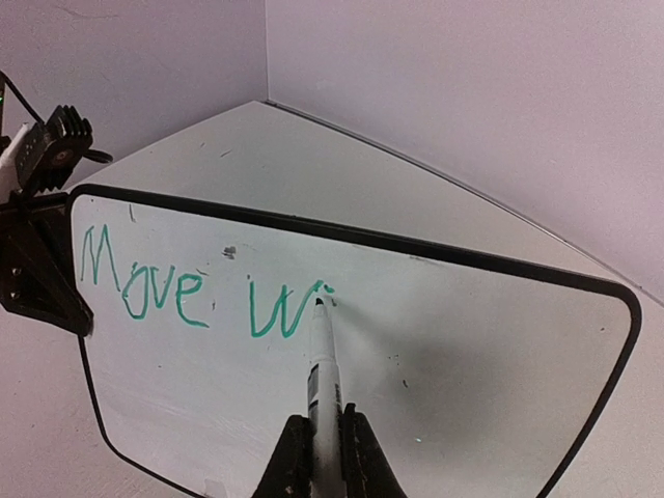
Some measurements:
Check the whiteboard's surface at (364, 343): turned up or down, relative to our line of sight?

Down.

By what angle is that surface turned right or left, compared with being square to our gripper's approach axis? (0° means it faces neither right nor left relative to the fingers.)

14 degrees left.

